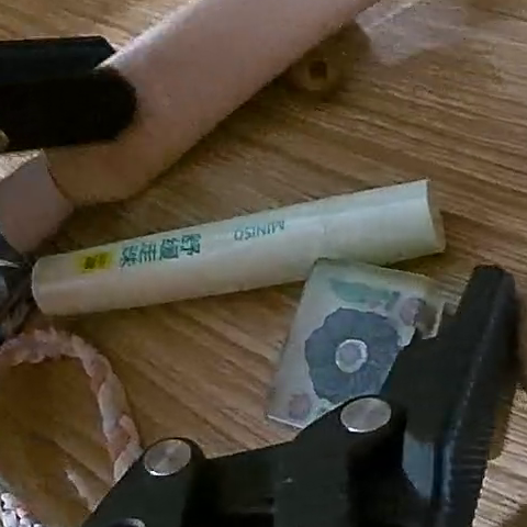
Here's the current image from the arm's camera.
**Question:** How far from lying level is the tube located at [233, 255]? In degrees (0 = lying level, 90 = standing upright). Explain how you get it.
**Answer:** Ends: left [33, 294]; right [437, 211]
Axis, right to left (right, down, forward): x=-0.91, y=0.19, z=0.38
Up: x=-0.45, y=-0.44, z=-0.78
Result: 2 deg

